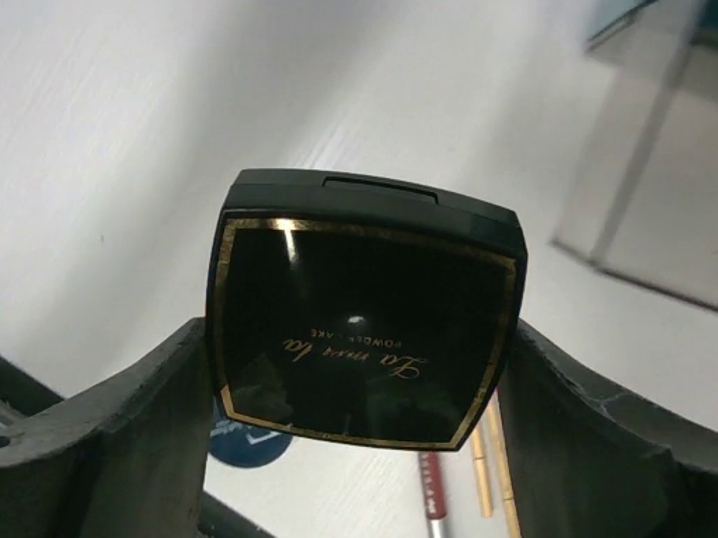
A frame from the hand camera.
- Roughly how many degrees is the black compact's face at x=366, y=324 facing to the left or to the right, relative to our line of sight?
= 2 deg to the left
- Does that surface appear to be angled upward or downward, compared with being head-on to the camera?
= downward
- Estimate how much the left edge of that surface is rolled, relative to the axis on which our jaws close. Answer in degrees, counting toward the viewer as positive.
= -1
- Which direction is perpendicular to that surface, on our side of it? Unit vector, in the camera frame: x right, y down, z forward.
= (-0.04, 0.50, -0.87)
